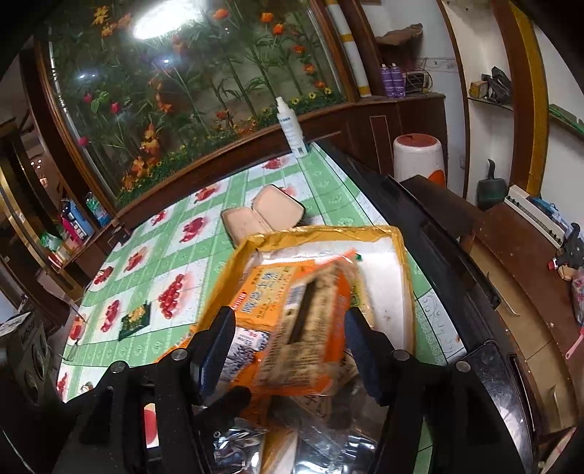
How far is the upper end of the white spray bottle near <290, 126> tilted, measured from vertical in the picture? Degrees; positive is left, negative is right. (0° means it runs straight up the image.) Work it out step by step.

Ends: upper <278, 96>; lower <302, 156>
Result: 22

